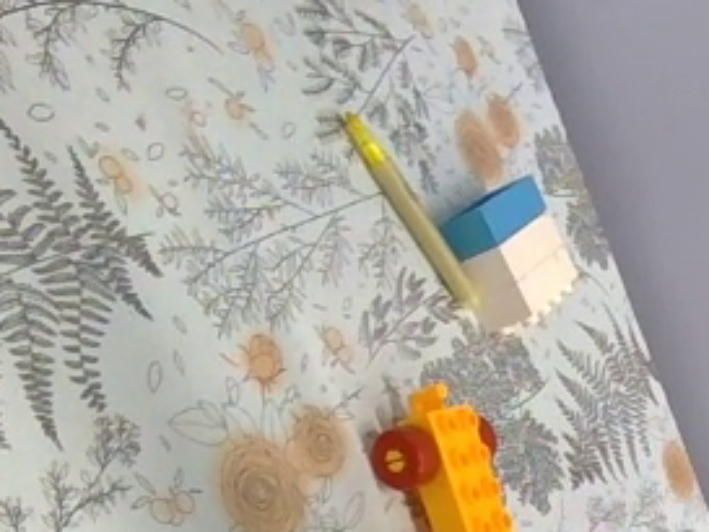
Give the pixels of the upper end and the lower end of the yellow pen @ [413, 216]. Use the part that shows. [346, 111] and [476, 313]
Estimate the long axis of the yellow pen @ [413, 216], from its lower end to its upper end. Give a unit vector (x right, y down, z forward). (-0.55, -0.82, -0.16)
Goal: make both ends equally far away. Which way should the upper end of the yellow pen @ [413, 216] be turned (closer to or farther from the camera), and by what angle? turn it farther from the camera by 9°
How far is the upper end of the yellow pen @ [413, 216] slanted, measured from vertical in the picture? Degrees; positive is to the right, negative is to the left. -33
